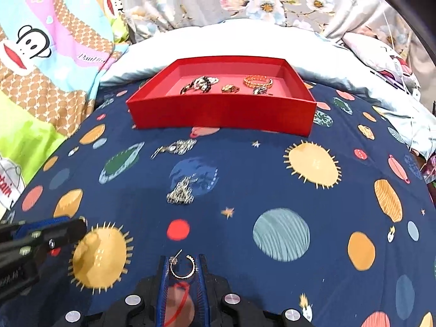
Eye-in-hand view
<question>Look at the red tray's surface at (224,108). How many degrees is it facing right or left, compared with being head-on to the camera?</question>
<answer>Left by 8 deg.</answer>
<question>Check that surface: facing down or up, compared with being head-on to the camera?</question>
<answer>Down.</answer>
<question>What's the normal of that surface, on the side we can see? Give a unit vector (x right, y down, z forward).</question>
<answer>(-0.16, 0.70, -0.70)</answer>
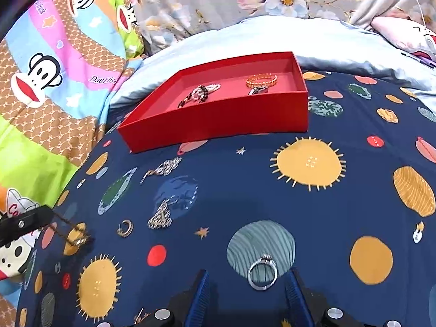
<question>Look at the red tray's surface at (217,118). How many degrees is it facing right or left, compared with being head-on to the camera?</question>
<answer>Left by 14 deg.</answer>
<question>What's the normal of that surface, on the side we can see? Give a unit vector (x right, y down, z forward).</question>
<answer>(-0.19, 0.70, -0.69)</answer>
